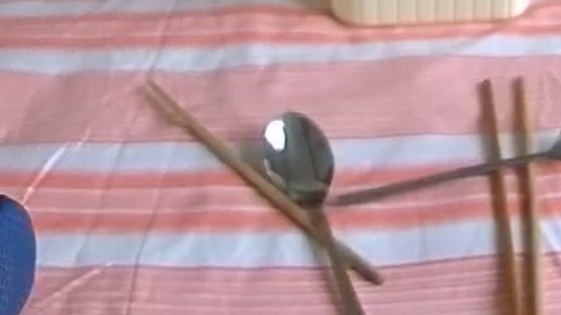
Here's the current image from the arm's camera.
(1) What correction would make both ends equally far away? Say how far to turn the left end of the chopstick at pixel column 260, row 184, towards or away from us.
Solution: Turn it 39° towards us.
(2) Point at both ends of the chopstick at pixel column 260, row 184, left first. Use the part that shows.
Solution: column 144, row 82 and column 380, row 282
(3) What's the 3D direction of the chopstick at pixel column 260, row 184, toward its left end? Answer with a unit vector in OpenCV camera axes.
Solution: (-0.62, -0.49, 0.61)
